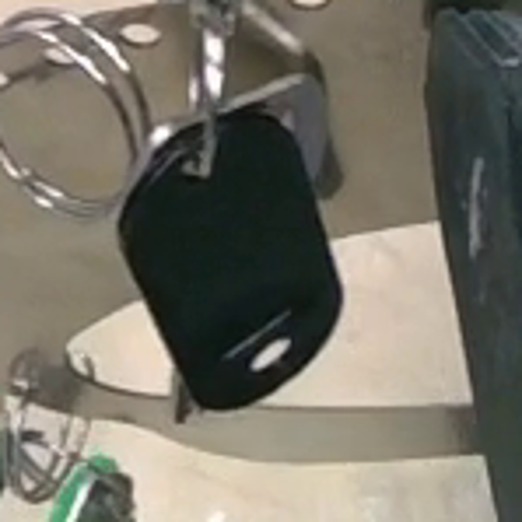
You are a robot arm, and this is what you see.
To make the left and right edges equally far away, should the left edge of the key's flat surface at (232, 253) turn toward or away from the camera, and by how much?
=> turn it 4 degrees away from the camera
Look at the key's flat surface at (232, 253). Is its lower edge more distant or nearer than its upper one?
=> more distant
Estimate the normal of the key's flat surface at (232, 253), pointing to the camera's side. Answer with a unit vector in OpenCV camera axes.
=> [0.08, 0.45, -0.89]
